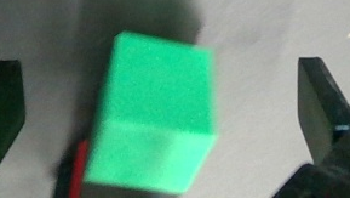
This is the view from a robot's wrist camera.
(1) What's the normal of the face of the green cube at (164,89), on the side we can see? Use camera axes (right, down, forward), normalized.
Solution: x=0.23, y=-0.57, z=-0.79
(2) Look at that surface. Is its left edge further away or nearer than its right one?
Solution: Nearer.
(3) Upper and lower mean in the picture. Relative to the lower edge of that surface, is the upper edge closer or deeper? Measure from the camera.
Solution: Deeper.
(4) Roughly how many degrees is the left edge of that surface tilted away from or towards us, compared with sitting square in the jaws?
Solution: 16° towards.
